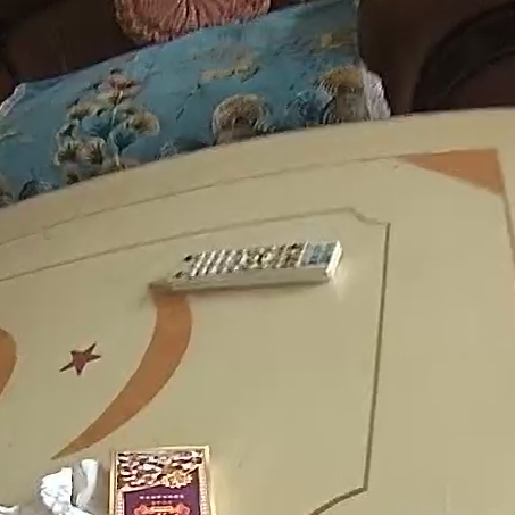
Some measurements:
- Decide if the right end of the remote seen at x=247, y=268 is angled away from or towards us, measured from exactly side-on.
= towards
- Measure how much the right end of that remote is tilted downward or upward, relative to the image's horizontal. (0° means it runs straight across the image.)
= 6° up
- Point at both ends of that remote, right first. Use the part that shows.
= x=342, y=261 and x=152, y=280
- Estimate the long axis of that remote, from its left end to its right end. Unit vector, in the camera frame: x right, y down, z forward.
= (0.92, -0.10, -0.37)
